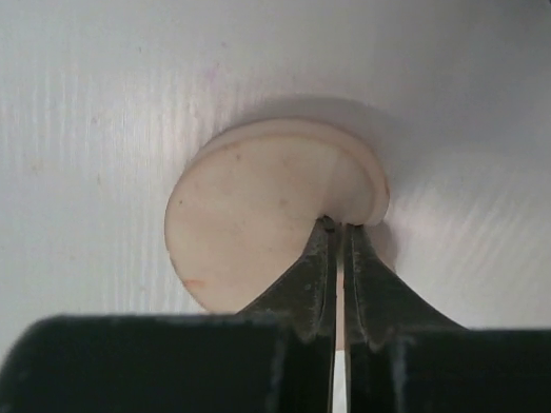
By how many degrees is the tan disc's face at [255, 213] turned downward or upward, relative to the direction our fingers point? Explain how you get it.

Normal (right, down, forward): [-0.23, 0.50, -0.84]
Fingers: [0.09, -0.82, 0.57]
Result: Upward by 25°.

